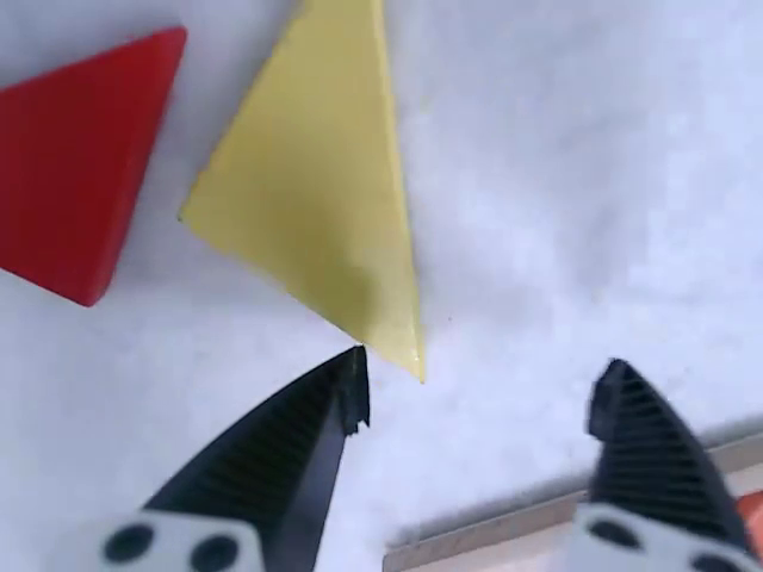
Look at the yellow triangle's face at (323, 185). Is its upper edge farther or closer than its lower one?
closer
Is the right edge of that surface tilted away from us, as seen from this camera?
no
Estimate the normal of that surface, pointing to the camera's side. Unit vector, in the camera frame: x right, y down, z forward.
[-0.08, 0.47, -0.88]
